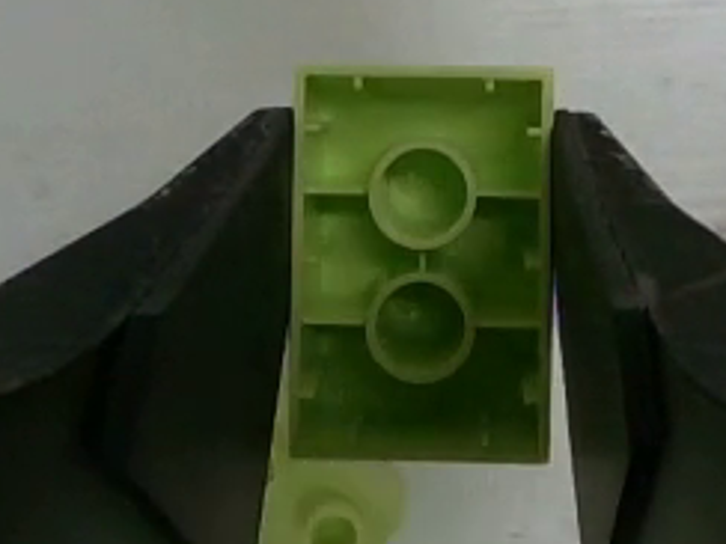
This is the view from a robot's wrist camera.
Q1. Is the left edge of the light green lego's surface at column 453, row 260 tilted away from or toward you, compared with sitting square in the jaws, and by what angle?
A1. 2 degrees away from me

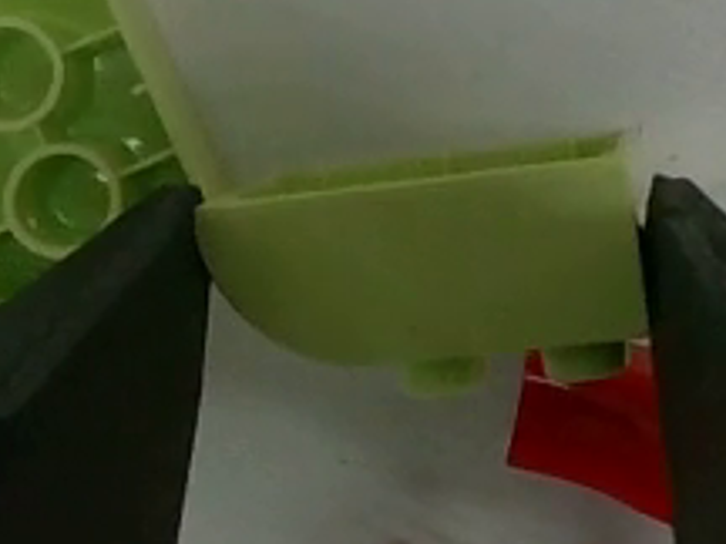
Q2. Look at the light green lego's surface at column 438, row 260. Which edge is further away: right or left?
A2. the left edge

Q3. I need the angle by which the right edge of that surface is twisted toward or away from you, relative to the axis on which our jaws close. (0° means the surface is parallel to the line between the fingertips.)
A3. 7 degrees toward me

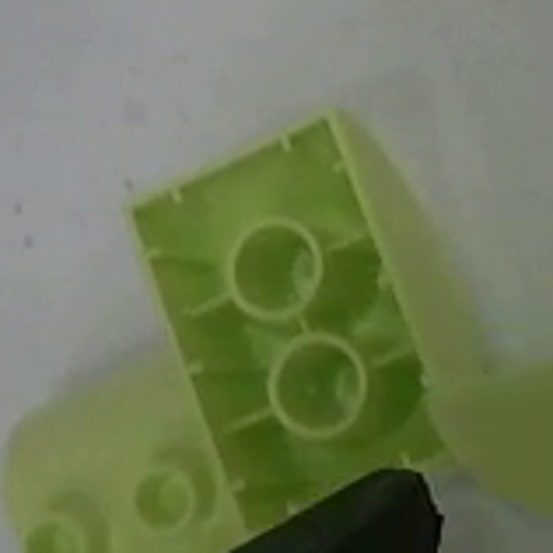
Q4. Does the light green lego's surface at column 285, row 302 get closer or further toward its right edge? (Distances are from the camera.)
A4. closer

